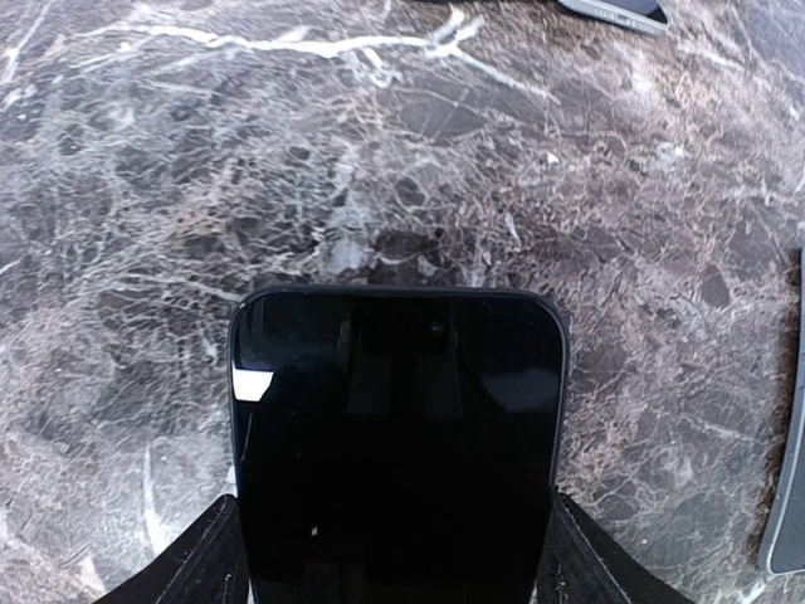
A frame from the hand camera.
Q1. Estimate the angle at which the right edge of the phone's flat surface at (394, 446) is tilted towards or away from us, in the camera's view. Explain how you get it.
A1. Normal (right, down, forward): [0.03, -0.10, -0.99]
Result: Away from us by 1 degree.

